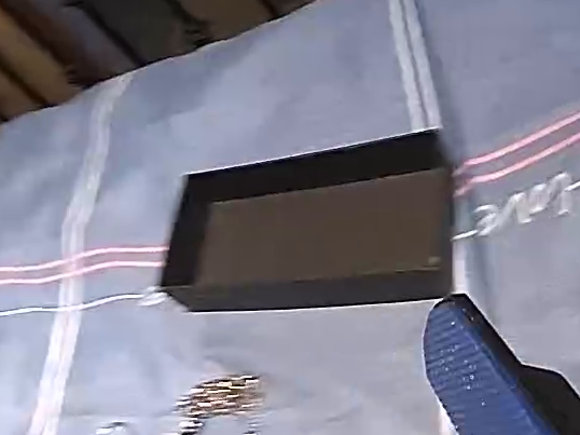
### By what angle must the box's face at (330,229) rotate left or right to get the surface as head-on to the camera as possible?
Turn it 26° right.

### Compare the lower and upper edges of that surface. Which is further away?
The upper edge.

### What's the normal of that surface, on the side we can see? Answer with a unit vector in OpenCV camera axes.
[-0.45, -0.43, -0.78]

